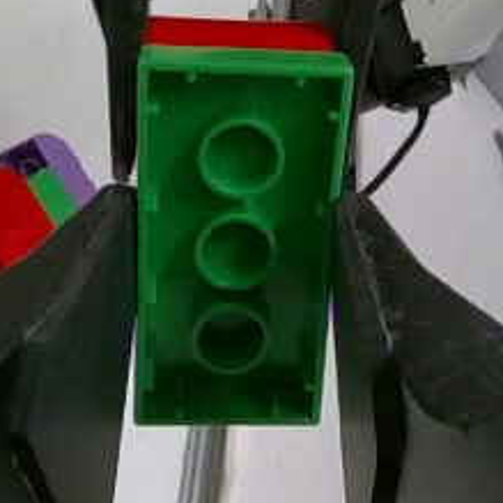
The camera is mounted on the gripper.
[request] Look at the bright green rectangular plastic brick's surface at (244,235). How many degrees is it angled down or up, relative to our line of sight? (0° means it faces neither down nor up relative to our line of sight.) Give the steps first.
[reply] Normal (right, down, forward): x=0.05, y=0.44, z=-0.90
Result: 25° down
